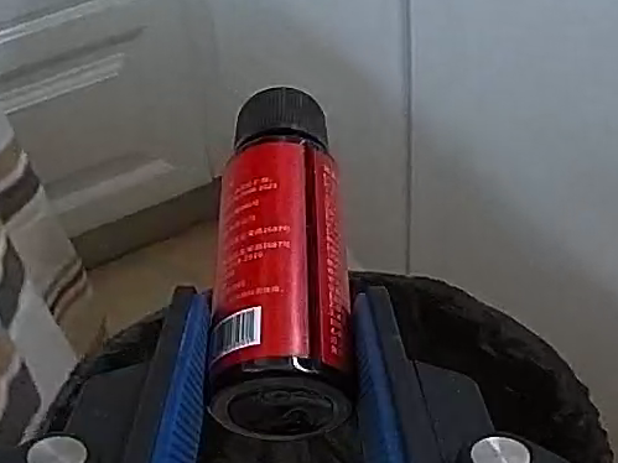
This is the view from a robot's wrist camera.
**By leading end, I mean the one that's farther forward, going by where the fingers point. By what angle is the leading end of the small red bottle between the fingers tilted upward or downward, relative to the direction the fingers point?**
26 deg upward

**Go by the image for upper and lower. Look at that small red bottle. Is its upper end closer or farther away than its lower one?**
farther away

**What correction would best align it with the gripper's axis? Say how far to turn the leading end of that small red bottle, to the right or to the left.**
0 deg

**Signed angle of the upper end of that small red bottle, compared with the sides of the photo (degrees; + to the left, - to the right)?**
0

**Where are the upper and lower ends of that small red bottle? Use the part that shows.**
column 281, row 88 and column 283, row 439

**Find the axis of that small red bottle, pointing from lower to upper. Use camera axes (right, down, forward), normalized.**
x=-0.03, y=-0.75, z=0.66

